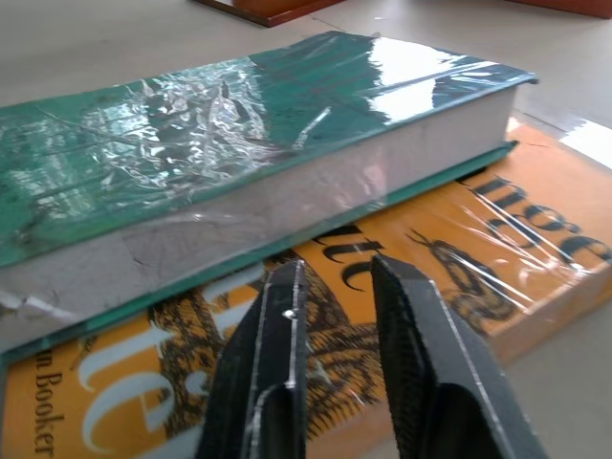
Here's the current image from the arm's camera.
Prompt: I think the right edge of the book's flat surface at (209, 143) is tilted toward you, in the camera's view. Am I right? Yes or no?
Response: yes

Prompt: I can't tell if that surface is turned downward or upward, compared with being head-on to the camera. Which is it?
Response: upward

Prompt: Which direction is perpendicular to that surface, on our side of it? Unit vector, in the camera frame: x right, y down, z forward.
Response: x=-0.12, y=-0.77, z=-0.63

